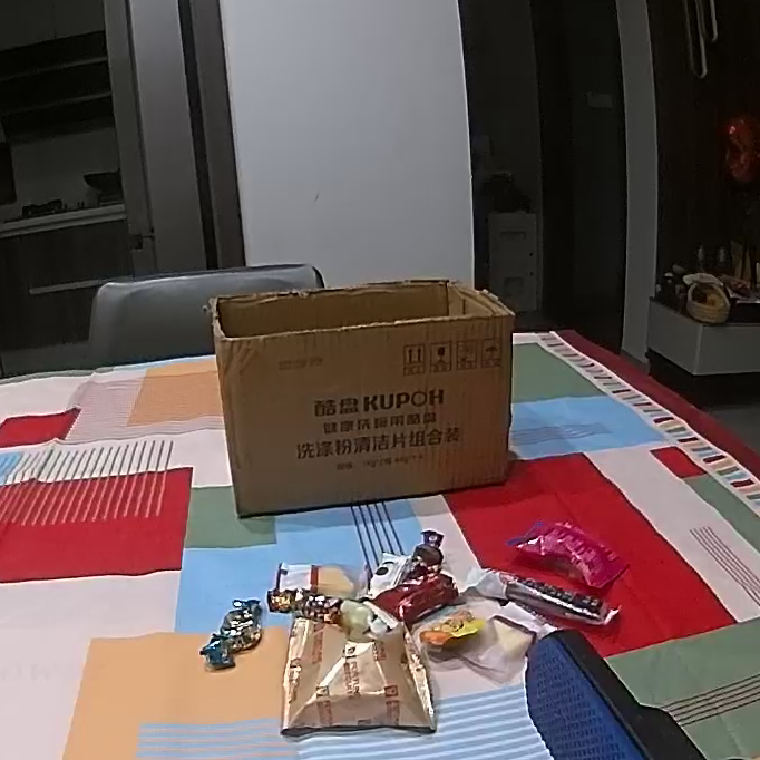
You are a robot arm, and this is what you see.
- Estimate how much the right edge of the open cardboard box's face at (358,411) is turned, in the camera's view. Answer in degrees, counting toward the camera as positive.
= -13
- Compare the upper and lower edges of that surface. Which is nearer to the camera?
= the upper edge
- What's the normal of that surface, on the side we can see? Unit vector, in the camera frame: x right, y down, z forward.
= x=0.24, y=0.35, z=-0.91
